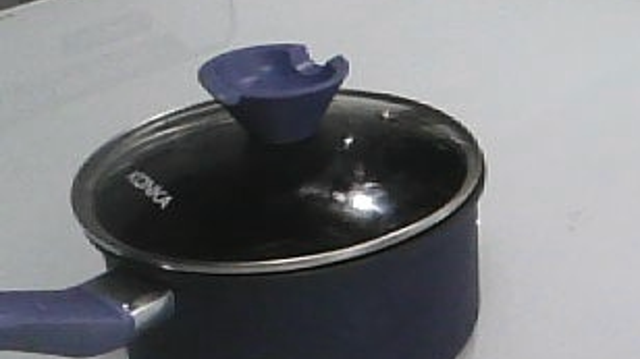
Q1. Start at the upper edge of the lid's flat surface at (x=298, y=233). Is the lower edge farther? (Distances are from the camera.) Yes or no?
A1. no

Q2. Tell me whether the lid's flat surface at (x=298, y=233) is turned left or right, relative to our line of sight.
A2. left

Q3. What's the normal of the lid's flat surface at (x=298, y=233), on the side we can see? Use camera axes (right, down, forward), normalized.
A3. [-0.11, -0.89, -0.44]

